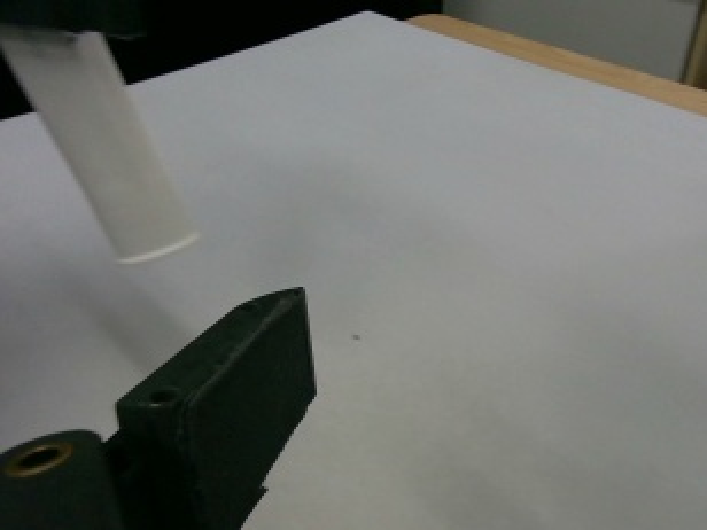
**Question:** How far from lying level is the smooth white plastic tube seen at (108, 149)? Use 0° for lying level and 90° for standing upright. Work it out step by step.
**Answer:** Ends: lower (162, 254); upper (40, 22)
Axis, upper to lower (right, down, forward): [0.29, 0.89, 0.35]
Up: [-0.18, -0.73, -0.65]
Result: 70 degrees.

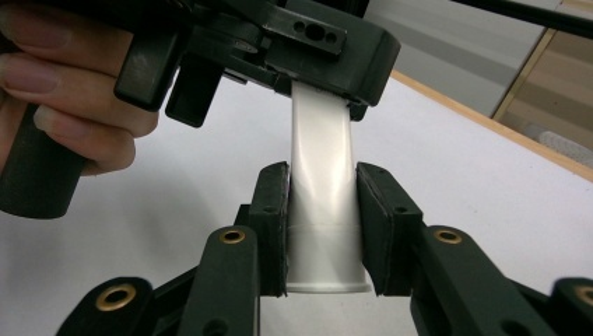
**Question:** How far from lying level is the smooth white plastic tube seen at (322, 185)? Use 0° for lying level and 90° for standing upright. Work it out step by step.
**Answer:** Ends: lower (322, 292); upper (322, 82)
Axis, upper to lower (right, down, forward): [-0.03, 0.95, -0.31]
Up: [0.15, -0.78, -0.61]
Result: 34 degrees.

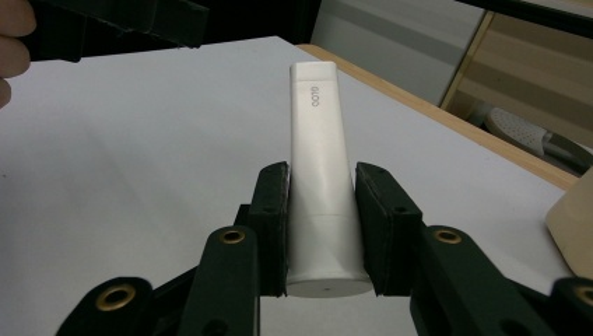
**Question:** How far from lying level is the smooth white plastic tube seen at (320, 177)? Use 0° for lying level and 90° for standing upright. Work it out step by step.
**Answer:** Ends: upper (311, 62); lower (329, 296)
Axis, lower to upper (right, down, forward): [-0.02, -0.83, 0.55]
Up: [0.15, -0.77, -0.63]
Result: 17 degrees.

